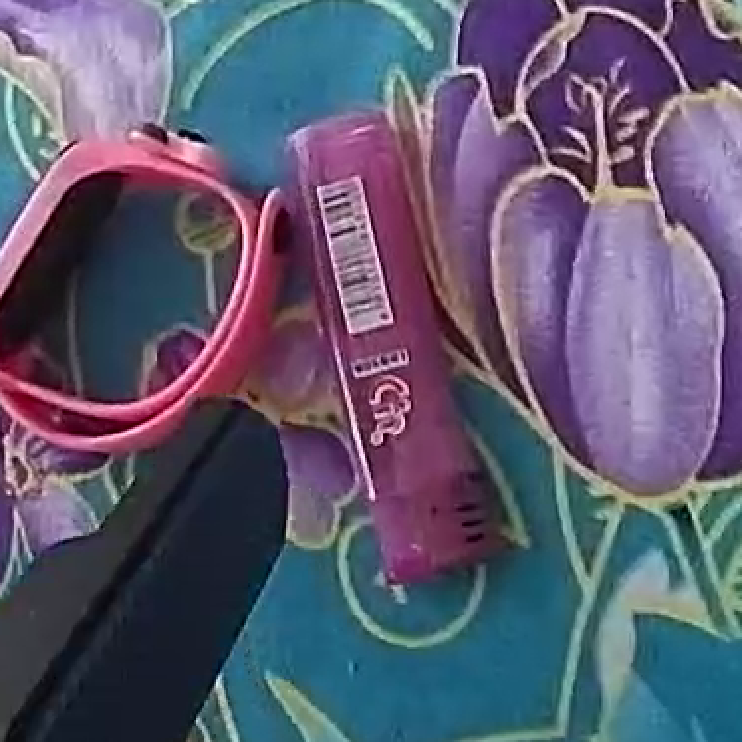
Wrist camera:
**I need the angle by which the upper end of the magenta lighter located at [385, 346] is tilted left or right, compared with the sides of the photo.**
left by 14°

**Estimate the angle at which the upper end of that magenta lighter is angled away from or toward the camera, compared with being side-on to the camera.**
away by 11°

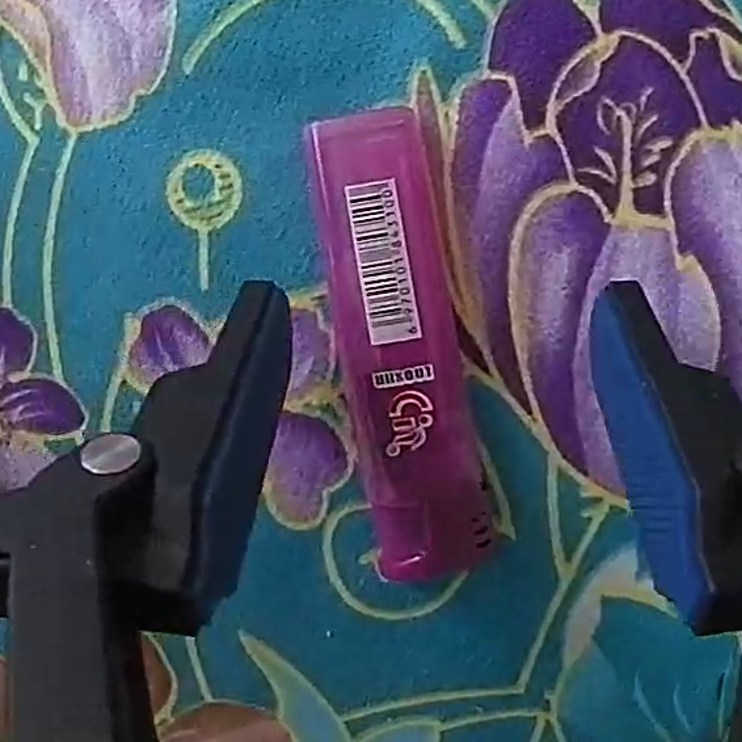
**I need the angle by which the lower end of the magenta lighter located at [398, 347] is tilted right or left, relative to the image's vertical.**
right by 10°

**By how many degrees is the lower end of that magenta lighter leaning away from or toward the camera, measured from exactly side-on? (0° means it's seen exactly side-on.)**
away by 6°

